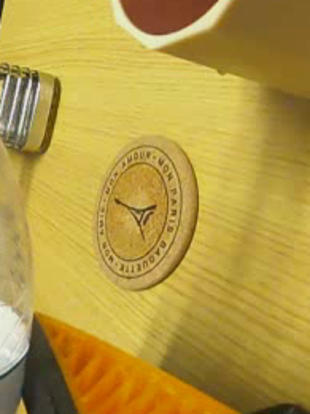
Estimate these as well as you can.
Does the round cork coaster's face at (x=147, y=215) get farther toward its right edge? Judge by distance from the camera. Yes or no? no
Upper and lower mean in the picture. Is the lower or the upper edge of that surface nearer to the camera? lower
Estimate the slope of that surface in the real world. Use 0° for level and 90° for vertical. 1 degree
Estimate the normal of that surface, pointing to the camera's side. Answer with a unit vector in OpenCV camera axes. (-0.74, -0.15, -0.65)
